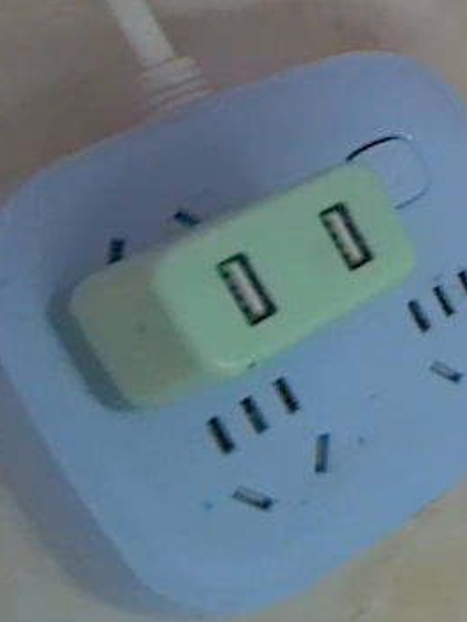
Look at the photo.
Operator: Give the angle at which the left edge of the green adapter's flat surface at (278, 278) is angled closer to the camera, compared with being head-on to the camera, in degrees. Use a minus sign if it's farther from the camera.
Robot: 21
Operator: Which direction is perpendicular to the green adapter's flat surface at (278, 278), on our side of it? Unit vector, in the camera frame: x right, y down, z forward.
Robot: x=0.33, y=-0.13, z=-0.93
